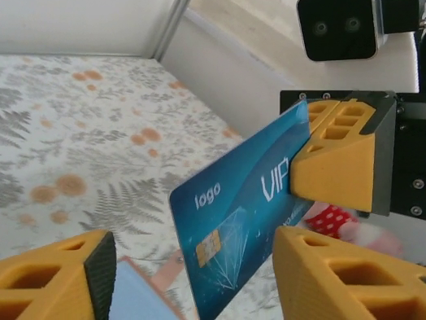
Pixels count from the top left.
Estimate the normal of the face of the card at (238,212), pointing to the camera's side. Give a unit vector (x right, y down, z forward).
(0.75, 0.14, -0.65)
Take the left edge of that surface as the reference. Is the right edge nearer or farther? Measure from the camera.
farther
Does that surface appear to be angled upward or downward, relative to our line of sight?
downward
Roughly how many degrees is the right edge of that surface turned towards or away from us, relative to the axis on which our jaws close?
away from us by 45 degrees
